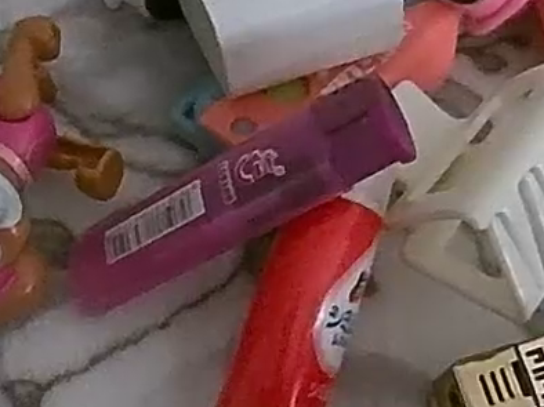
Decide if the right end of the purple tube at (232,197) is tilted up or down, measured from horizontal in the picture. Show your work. Ends: right (398,106); left (67,290)
Result: Up
